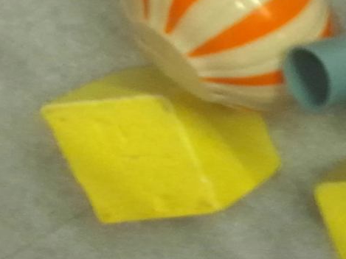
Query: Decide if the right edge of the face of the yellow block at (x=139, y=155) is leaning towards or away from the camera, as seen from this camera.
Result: towards the camera
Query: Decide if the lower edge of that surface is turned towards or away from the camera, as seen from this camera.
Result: away from the camera
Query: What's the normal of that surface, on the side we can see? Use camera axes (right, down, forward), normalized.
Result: (-0.46, 0.43, -0.78)
